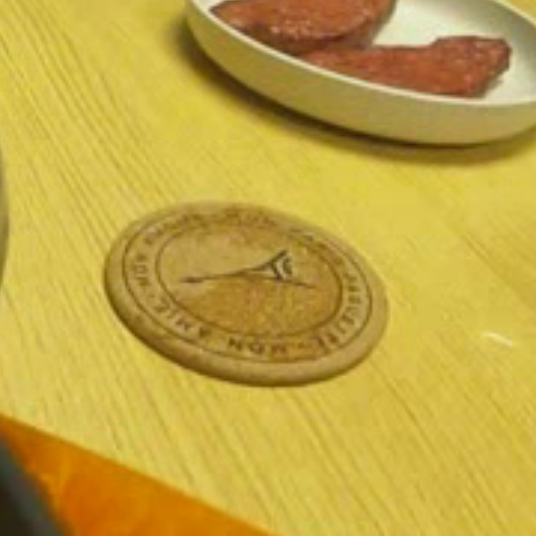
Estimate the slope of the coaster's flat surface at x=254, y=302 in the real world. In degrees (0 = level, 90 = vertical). 1 deg
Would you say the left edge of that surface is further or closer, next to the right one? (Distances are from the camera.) closer
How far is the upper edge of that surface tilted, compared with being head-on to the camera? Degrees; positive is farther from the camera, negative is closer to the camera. 50
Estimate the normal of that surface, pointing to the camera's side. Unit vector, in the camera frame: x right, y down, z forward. (0.26, -0.76, -0.59)
